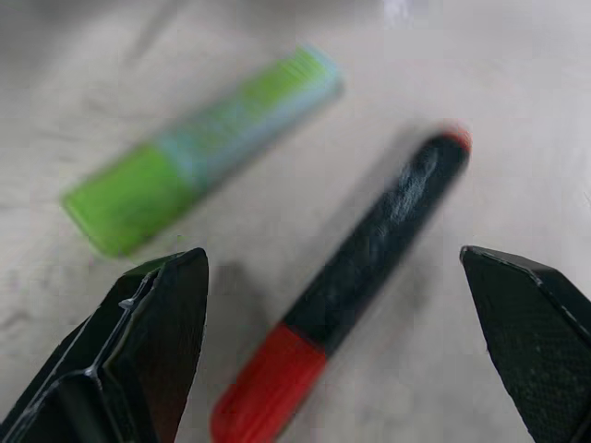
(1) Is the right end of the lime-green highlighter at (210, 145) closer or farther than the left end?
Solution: Farther
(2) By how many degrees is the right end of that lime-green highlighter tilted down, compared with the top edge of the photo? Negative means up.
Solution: -37
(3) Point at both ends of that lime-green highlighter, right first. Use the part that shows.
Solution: (329, 55) and (88, 239)
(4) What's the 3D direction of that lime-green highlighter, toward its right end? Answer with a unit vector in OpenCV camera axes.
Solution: x=0.65, y=-0.65, z=0.39
